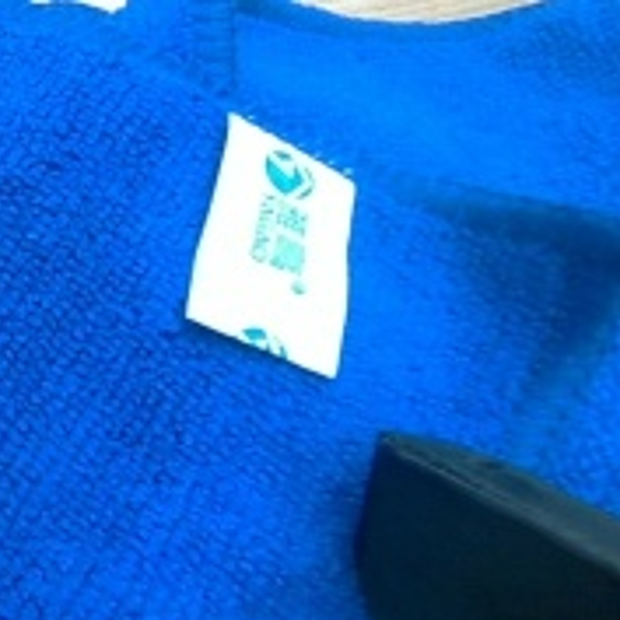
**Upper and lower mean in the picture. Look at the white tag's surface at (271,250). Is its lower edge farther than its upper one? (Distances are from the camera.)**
No

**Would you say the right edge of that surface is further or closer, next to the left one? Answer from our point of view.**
Further

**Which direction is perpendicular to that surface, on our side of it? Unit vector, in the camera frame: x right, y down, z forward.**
x=0.51, y=-0.48, z=-0.72

